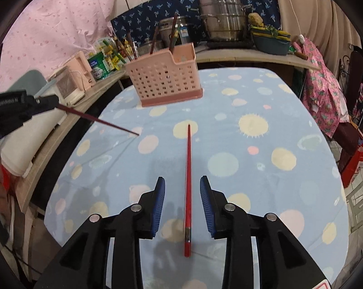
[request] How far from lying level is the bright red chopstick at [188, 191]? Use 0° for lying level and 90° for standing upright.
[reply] 1°
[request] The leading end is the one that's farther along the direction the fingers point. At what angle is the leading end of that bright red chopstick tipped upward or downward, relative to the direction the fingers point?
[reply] 32° up
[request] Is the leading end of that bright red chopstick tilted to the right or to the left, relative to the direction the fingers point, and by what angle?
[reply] 2° right
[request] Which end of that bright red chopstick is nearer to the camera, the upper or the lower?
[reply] lower
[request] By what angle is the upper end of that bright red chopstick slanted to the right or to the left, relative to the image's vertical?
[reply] 1° right
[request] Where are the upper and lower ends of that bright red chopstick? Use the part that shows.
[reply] [189, 124] and [187, 257]
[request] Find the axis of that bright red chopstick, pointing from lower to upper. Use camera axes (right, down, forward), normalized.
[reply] [0.04, -0.72, 0.69]
